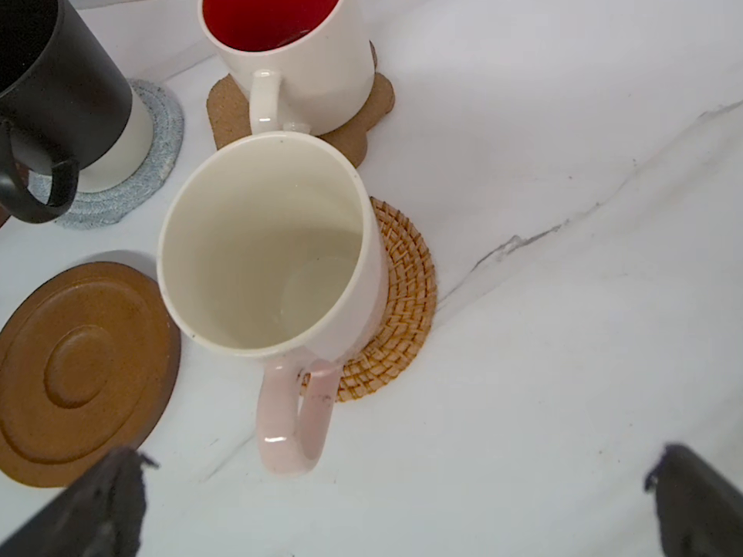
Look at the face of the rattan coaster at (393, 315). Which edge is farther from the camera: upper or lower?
Upper

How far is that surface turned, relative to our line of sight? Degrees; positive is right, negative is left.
-8

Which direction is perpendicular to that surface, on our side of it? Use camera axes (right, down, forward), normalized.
x=-0.17, y=-0.28, z=-0.94

